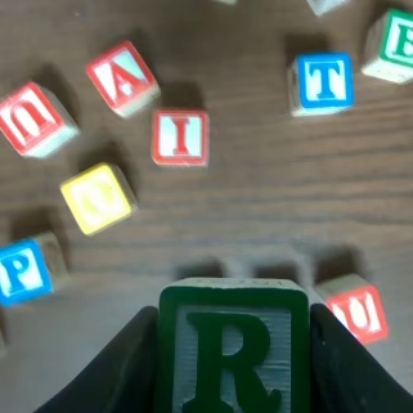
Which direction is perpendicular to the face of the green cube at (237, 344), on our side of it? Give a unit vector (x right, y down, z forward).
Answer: x=-0.10, y=-0.17, z=-0.98
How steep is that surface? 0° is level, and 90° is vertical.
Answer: 15°
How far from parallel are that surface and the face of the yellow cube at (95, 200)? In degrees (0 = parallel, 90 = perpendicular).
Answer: 16°
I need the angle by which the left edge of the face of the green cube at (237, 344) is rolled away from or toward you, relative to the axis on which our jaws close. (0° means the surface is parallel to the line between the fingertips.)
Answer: Away from me by 4°
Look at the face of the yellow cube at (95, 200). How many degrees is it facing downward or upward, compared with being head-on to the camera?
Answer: Downward by 4°
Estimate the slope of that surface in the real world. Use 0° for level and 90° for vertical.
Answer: 0°
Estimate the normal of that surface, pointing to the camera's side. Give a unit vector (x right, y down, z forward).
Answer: x=0.01, y=0.08, z=-1.00
